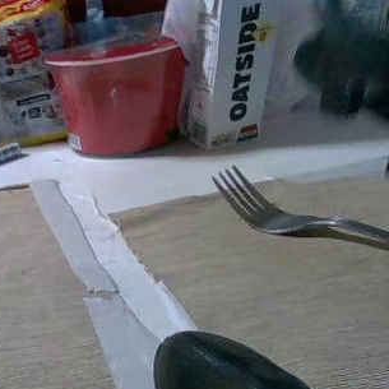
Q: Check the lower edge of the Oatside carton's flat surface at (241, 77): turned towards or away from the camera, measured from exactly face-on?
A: Away from the camera.
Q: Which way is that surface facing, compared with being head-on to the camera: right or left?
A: Right.
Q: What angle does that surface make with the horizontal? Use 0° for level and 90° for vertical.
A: 85°.
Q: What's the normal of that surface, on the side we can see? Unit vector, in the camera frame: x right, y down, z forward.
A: [0.46, 0.42, -0.78]
